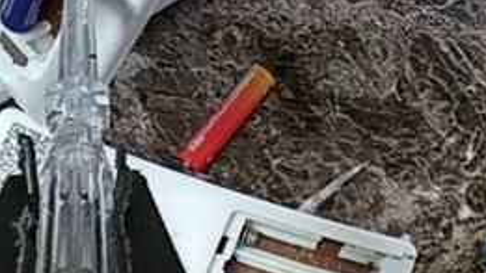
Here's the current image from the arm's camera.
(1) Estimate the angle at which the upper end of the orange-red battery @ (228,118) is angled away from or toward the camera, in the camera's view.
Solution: 11 deg away
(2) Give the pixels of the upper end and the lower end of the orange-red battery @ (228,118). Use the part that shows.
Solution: (267,71) and (188,165)
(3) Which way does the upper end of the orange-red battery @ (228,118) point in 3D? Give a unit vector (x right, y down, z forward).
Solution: x=0.62, y=-0.76, z=0.18
